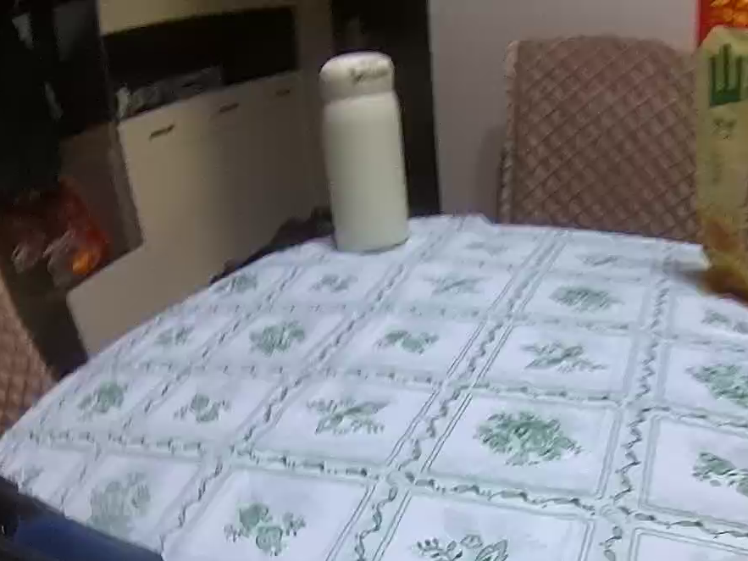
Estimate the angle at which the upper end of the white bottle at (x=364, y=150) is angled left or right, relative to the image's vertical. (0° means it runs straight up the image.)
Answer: 4 degrees left
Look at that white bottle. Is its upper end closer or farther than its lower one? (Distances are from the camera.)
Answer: closer
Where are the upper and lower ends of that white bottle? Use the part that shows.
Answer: (x=359, y=51) and (x=371, y=251)
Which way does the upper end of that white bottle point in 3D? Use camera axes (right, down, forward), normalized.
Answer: [-0.10, -0.93, -0.36]
